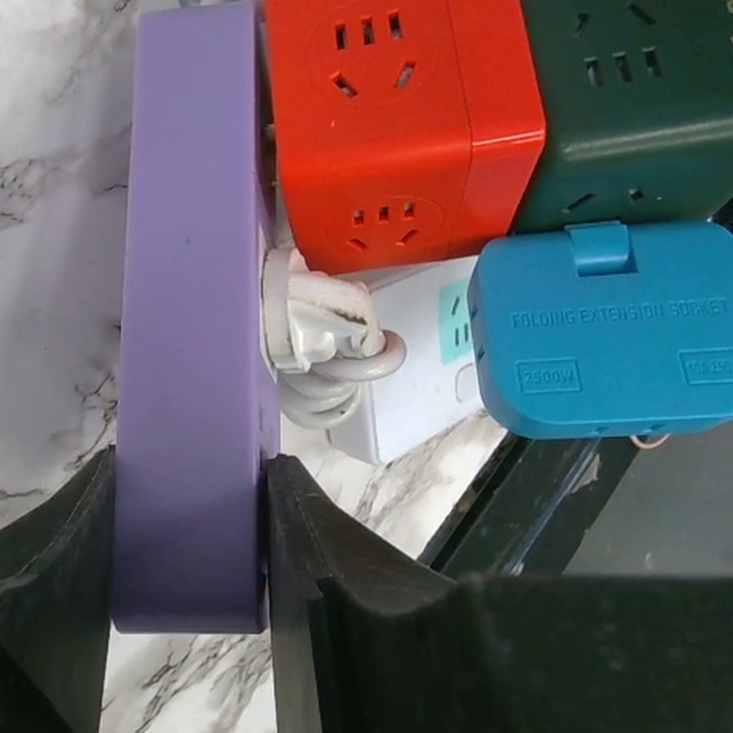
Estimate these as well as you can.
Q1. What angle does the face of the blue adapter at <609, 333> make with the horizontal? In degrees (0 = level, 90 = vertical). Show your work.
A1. Normal (right, down, forward): x=0.04, y=-0.32, z=-0.95
Up: x=0.72, y=0.20, z=-0.67
Result: 53°.

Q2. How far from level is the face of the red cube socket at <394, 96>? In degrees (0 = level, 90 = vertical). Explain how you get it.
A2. Normal (right, down, forward): x=0.11, y=-0.24, z=-0.96
Up: x=0.72, y=0.20, z=-0.67
Result: 48°.

